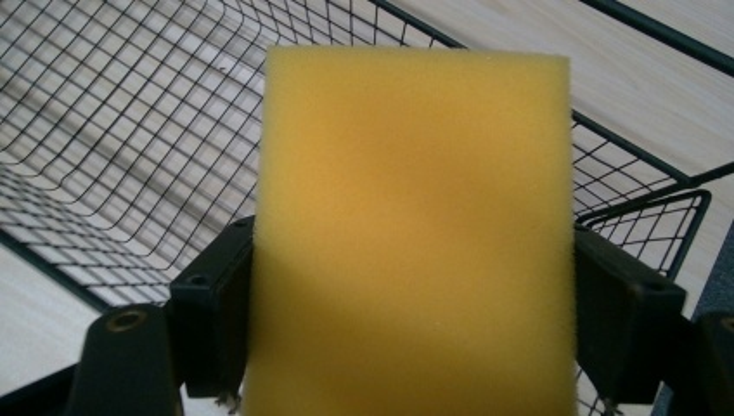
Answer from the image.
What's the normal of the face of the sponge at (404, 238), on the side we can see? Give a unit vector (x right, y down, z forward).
[0.01, -0.04, -1.00]
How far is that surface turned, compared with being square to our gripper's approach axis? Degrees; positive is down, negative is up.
-20
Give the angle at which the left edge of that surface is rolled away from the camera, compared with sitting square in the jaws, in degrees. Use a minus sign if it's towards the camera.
0
